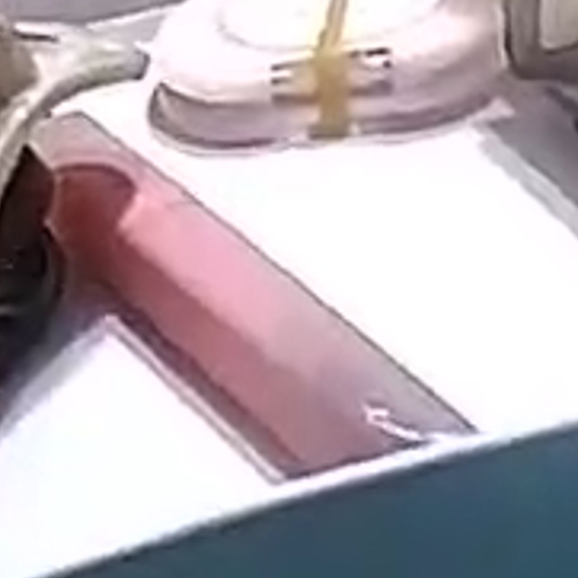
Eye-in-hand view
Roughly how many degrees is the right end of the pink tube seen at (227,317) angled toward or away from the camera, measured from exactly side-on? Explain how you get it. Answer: Ends: right (419,485); left (34,155)
Axis, left to right (right, down, forward): (0.52, 0.46, -0.72)
Result: toward by 48 degrees
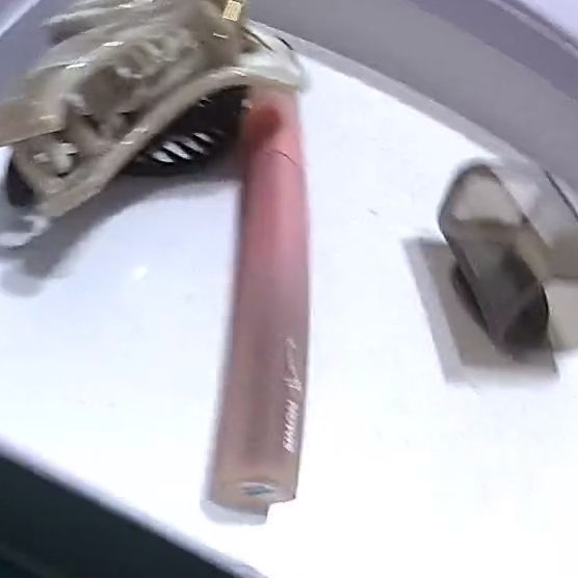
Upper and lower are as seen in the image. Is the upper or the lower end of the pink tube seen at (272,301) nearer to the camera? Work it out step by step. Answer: Ends: lower (247,510); upper (274,92)
Axis, upper to lower (right, down, forward): (-0.06, 0.80, -0.59)
Result: lower
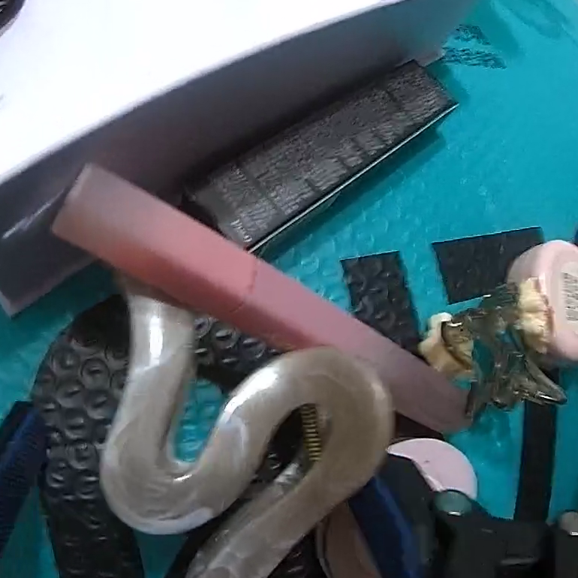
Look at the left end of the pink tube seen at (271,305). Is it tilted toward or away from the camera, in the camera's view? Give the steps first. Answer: Ends: left (64,199); right (473,413)
Axis, right to left (right, down, forward): (-0.77, -0.42, -0.48)
Result: toward
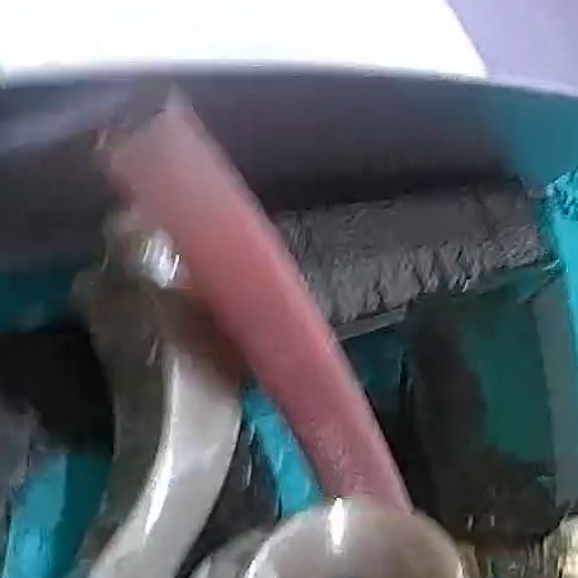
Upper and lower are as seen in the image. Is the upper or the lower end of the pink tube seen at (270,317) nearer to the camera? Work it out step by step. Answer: Ends: lower (382,525); upper (133,123)
Axis, upper to lower (right, down, forward): (0.48, 0.75, 0.46)
Result: upper
